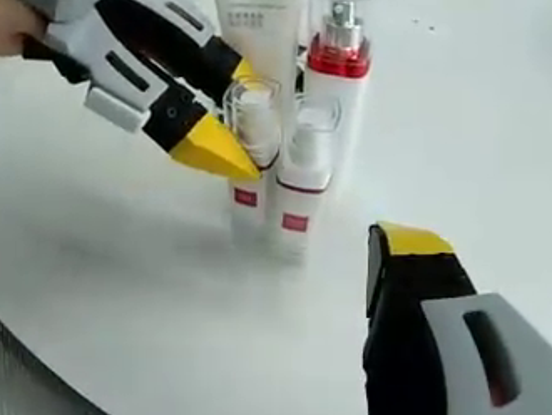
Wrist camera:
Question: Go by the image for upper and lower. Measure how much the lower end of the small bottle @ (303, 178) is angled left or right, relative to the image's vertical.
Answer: 10 degrees left

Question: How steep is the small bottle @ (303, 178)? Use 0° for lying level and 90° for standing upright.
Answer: 84 degrees

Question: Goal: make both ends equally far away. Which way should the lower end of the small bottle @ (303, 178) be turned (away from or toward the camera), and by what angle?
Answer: turn it 44 degrees toward the camera

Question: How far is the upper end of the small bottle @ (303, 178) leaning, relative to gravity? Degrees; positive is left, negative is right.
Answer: -1

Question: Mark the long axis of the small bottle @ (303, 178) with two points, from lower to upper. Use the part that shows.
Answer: (285, 259) and (315, 96)

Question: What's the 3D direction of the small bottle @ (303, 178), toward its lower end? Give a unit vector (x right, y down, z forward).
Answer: (-0.09, 0.69, 0.72)

